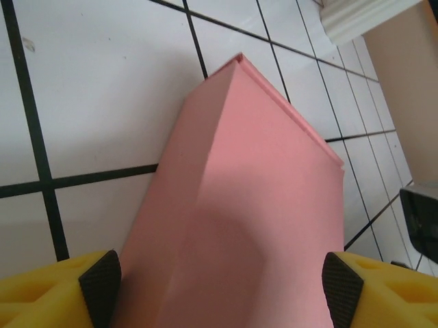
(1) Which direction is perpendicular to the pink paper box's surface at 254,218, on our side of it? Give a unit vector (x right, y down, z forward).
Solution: [0.68, -0.24, -0.70]
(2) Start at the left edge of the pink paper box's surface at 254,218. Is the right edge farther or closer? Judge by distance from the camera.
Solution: farther
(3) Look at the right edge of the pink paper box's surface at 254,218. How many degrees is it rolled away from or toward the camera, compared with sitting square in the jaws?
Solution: away from the camera by 43 degrees
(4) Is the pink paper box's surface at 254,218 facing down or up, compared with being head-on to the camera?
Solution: up
